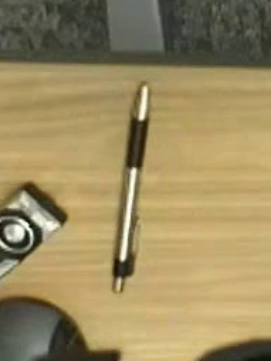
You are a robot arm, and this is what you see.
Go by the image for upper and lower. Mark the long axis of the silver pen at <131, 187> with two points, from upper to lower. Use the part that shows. <142, 83> and <120, 292>
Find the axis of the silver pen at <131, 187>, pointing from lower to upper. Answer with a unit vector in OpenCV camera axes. (0.09, -0.87, -0.48)
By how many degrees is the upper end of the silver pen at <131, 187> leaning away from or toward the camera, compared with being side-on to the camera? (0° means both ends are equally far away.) 29° toward
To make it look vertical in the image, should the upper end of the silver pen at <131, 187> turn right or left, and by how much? turn it 6° left
